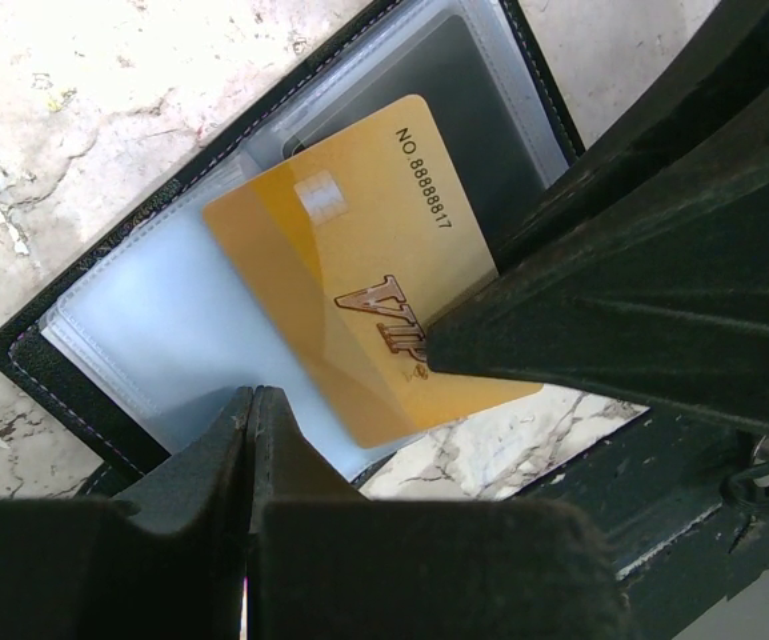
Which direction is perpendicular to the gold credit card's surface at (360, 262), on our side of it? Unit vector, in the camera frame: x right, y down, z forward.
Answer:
x=-0.02, y=0.49, z=-0.87
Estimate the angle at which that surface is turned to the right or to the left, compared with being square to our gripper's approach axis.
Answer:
11° to the left
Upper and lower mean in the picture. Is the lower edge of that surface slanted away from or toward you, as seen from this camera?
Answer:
away from me
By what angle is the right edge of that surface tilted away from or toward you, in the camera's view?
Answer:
3° toward me
